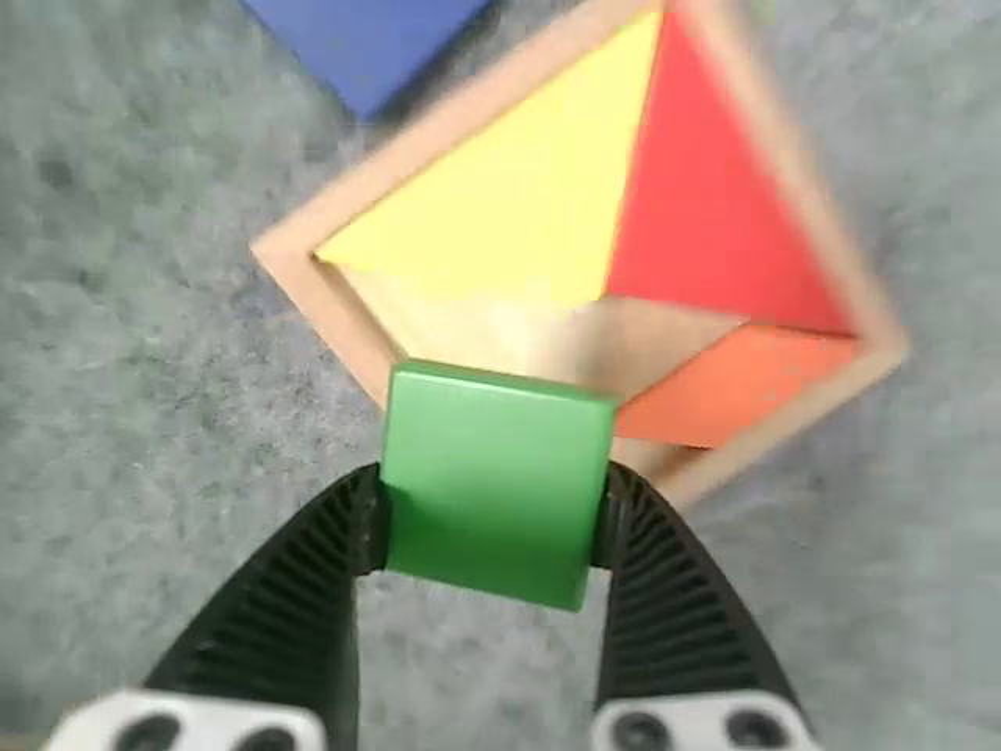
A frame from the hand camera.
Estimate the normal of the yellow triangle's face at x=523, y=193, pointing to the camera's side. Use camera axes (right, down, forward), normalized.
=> [0.08, 0.25, -0.96]
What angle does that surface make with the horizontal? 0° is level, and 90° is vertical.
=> 1 degree.
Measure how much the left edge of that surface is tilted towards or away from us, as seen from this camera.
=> 7 degrees towards.
